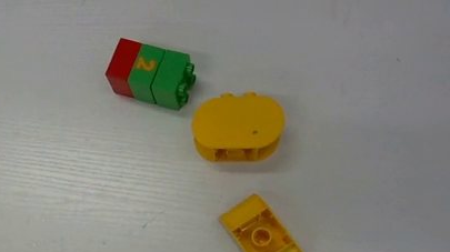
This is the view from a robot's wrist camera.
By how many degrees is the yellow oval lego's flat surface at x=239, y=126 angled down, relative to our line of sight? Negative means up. -23
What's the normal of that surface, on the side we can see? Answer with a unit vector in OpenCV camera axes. x=-0.01, y=-0.39, z=-0.92
